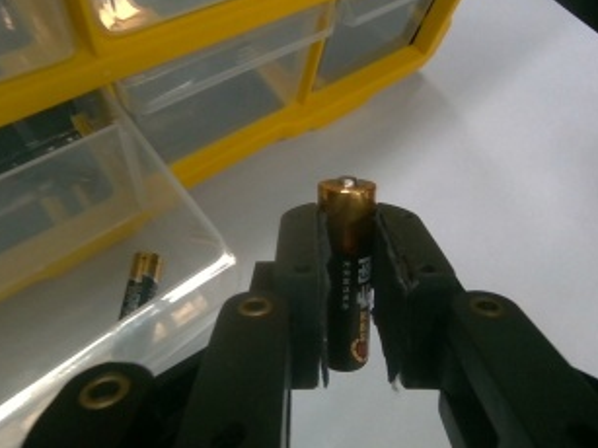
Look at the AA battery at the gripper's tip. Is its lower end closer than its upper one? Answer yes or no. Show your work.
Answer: Ends: lower (349, 371); upper (349, 176)
Axis, upper to lower (right, down, forward): [0.03, 0.95, 0.32]
Result: No
